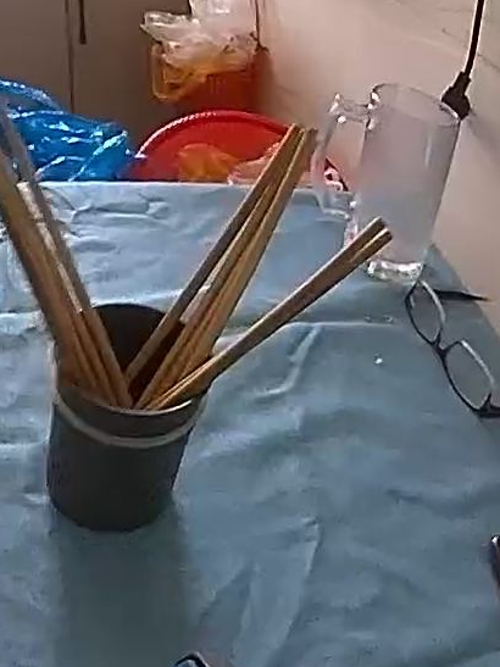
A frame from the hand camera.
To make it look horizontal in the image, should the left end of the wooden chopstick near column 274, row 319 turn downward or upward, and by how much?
turn it up by 39°
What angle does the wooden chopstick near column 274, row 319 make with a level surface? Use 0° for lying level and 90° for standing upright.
56°
